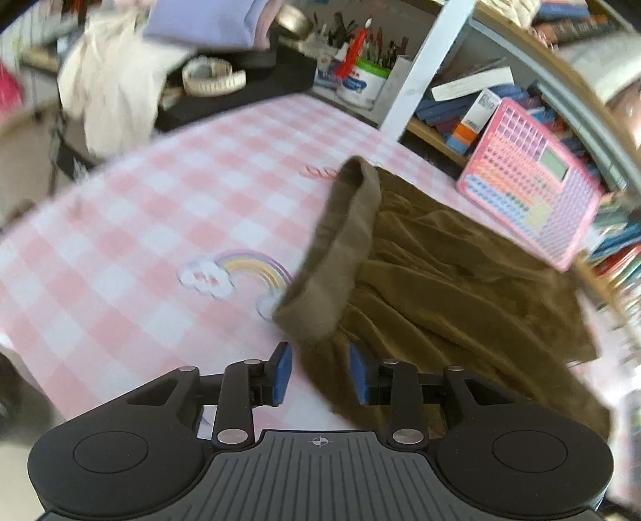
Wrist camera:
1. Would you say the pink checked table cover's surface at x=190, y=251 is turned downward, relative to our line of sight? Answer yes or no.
no
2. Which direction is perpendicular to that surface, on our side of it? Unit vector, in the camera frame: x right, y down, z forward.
[0.35, -0.62, -0.70]
